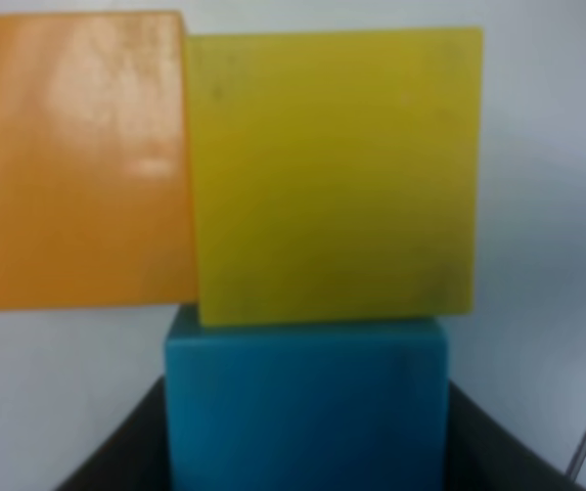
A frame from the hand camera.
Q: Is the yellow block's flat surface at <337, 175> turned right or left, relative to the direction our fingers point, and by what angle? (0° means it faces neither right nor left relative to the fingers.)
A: Right by 4 degrees
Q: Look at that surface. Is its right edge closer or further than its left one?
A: Further
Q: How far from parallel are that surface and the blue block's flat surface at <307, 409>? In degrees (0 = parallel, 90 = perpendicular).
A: 2 degrees
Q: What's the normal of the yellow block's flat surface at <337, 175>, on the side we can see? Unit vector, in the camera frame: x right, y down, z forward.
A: x=0.12, y=0.24, z=-0.96
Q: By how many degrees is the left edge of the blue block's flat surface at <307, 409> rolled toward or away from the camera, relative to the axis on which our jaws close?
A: Toward by 3 degrees
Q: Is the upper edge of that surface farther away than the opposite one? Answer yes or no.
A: No
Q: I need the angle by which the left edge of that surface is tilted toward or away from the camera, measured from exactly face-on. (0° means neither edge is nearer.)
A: Toward by 7 degrees
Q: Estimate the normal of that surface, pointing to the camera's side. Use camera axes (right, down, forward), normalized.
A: x=0.09, y=0.25, z=-0.96
